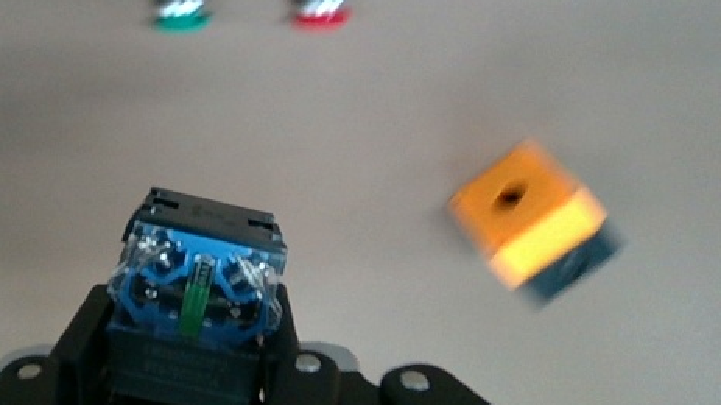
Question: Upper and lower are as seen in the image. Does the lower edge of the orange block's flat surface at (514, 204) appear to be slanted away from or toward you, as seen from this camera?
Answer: Toward me.

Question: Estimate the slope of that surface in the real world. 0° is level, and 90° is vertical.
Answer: 89°.

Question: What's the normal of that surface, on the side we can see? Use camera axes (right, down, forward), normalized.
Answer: [-0.58, -0.58, -0.58]

